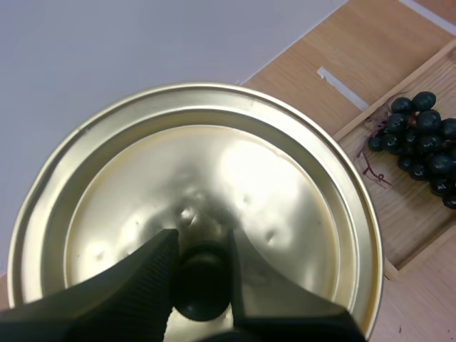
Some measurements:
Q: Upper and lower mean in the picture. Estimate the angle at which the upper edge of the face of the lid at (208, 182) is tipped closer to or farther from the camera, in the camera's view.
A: Farther from the camera by 2°
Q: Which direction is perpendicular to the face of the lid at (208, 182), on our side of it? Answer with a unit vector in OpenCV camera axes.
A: x=-0.04, y=-0.08, z=-1.00
